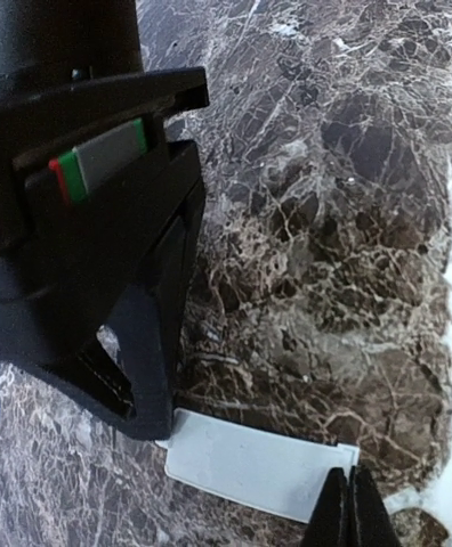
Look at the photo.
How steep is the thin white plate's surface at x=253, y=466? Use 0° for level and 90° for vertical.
1 deg
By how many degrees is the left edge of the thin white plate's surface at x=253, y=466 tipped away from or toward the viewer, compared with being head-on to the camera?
away from the viewer by 26 deg
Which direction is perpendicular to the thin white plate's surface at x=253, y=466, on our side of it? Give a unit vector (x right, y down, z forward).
(-0.48, -0.33, -0.81)
